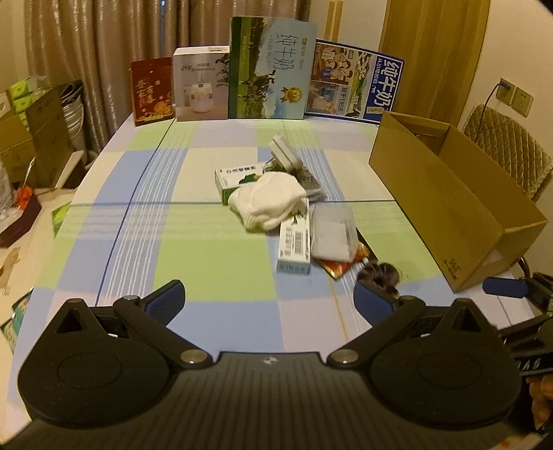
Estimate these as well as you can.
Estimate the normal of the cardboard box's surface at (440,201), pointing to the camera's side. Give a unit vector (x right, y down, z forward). x=-0.98, y=0.09, z=-0.17
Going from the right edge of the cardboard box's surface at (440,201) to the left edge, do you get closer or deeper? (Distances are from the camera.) Deeper
